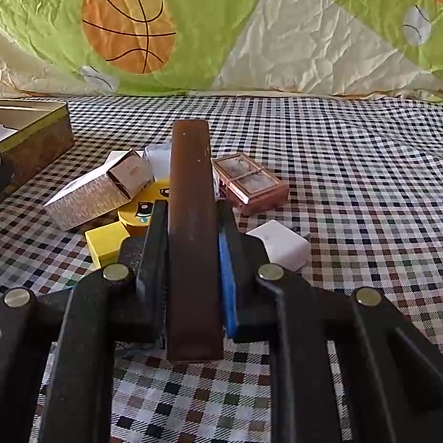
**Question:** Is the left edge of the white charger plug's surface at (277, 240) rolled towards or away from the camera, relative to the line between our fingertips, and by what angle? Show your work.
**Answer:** Normal (right, down, forward): (0.01, -0.82, -0.58)
Line between the fingertips: (0.99, -0.01, 0.10)
Result: Away from the camera by 2 deg.

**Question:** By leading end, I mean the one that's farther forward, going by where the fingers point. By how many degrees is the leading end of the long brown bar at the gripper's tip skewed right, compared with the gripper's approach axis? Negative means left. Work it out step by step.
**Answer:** Ends: upper (190, 120); lower (195, 362)
Axis, lower to upper (right, down, forward): (-0.08, -0.85, 0.52)
Fingers: (-0.09, -0.53, 0.85)
Result: -1

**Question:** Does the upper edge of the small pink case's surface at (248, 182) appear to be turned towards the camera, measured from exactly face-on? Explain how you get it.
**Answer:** Normal (right, down, forward): (0.00, -0.77, -0.64)
Result: No.

